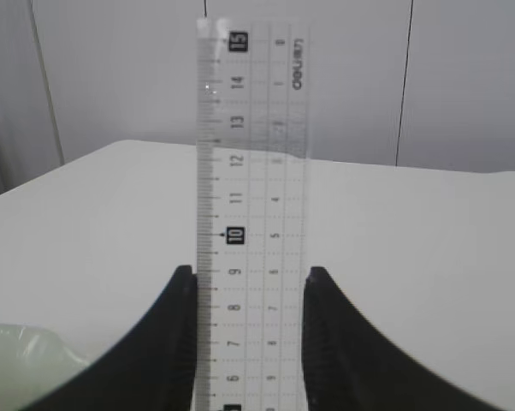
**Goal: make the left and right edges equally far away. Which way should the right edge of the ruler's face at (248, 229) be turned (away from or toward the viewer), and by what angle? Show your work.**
Normal (right, down, forward): (0.07, 0.17, -0.98)
Result: Turn it 3 degrees toward the viewer

